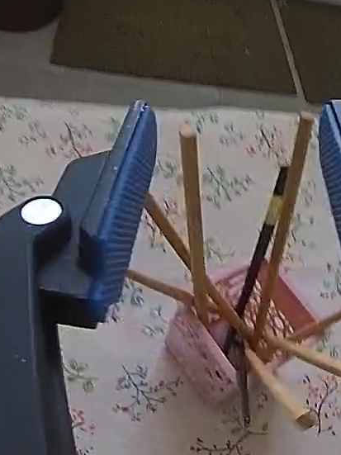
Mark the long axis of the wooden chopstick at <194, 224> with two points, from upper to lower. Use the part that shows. <188, 126> and <202, 321>
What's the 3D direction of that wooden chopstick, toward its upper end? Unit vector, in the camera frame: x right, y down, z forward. x=-0.07, y=-0.74, z=-0.67
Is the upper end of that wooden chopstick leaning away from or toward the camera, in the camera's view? toward the camera
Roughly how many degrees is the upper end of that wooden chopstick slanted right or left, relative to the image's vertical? left by 4 degrees
